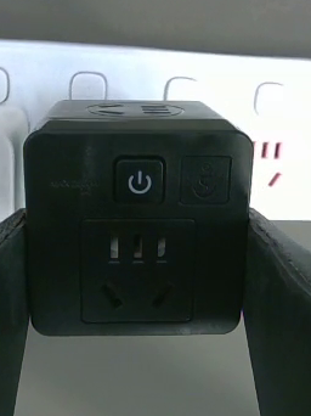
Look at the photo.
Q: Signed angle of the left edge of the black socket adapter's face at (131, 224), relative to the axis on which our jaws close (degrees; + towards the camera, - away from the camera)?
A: 4
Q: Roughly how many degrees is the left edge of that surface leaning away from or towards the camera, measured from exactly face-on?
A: 3° towards the camera.
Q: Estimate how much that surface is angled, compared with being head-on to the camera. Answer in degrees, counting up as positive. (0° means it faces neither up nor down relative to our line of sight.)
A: -19
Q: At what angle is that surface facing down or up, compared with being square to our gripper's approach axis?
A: 39° up.
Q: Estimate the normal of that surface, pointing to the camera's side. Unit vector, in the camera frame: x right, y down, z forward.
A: x=0.09, y=0.29, z=-0.95
